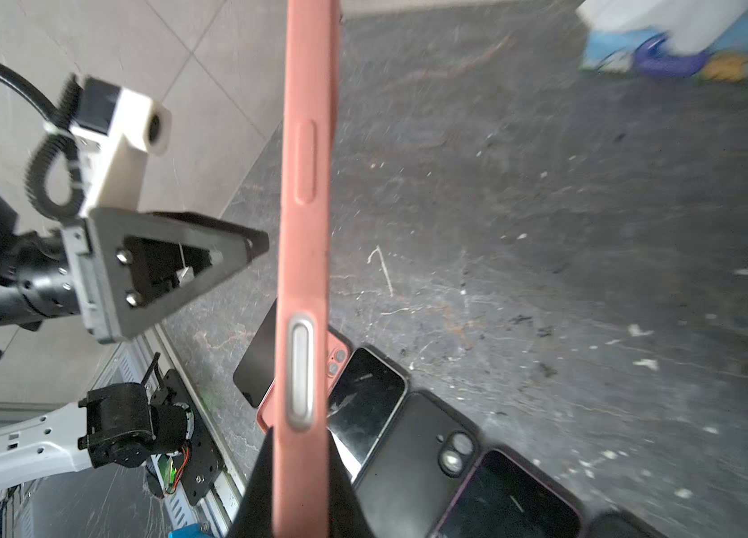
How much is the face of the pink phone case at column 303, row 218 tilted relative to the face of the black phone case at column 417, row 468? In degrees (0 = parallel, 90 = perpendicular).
36°
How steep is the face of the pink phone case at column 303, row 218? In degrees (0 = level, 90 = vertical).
36°
